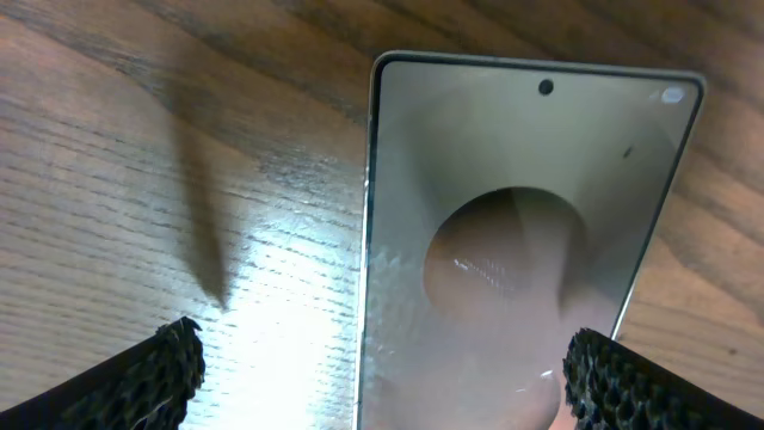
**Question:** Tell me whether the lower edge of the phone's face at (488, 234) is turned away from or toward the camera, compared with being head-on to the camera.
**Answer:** away

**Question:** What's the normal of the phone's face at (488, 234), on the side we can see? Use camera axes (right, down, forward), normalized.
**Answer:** [0.06, 0.39, -0.92]

